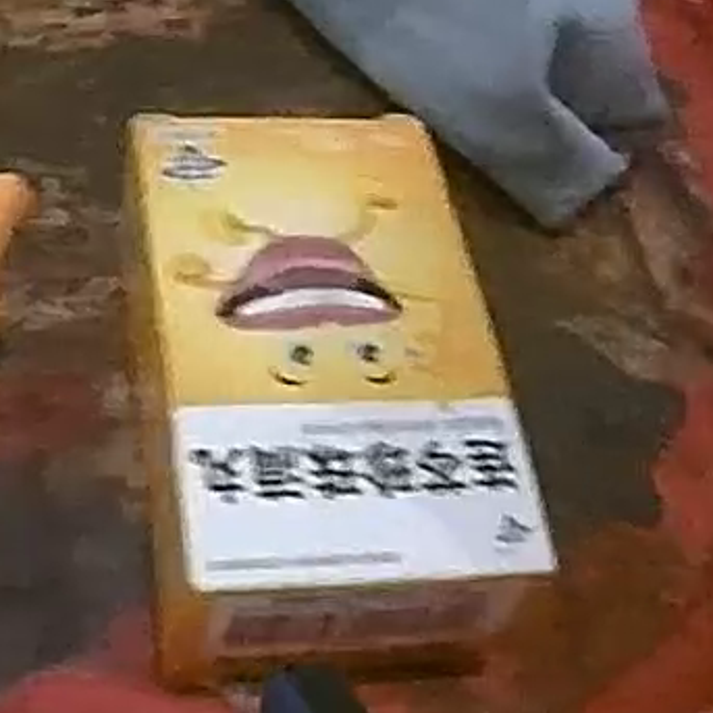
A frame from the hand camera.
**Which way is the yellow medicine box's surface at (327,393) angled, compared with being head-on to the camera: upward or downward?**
up

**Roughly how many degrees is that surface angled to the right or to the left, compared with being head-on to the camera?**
right by 14 deg

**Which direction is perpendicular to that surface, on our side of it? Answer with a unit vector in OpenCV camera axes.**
x=0.21, y=-0.59, z=-0.78

